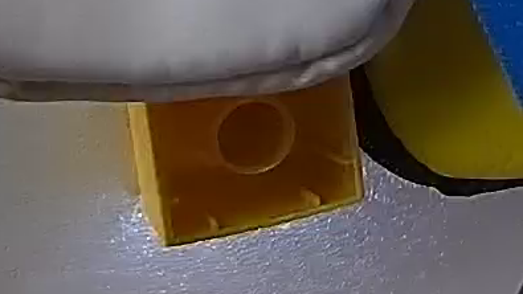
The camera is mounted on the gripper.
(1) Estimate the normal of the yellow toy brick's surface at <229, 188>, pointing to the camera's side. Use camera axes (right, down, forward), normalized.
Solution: [0.33, 0.24, -0.91]
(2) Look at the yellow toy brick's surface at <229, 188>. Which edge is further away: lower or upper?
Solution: The lower edge
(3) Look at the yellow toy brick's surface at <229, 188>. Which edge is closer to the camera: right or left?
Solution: The left edge
